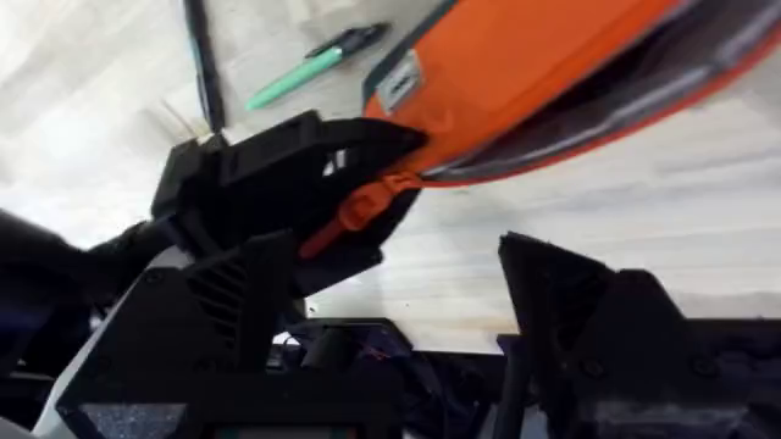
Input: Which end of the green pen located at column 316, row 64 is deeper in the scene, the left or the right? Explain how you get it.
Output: Ends: left column 246, row 108; right column 387, row 19
Axis, right to left (right, down, forward): (-0.74, 0.18, 0.65)
Result: left
